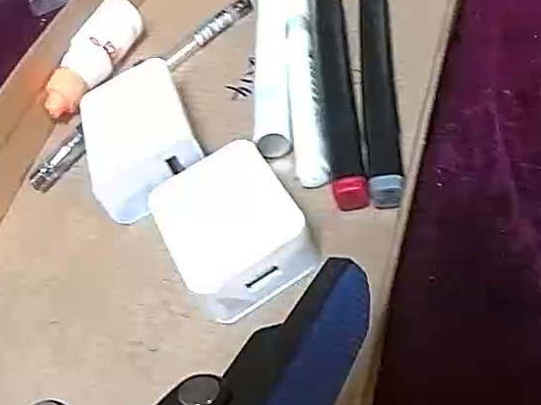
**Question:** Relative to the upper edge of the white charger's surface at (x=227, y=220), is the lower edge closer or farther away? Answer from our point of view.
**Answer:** closer

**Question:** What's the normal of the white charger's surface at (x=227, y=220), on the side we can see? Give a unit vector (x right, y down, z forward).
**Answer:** (-0.29, -0.57, -0.77)

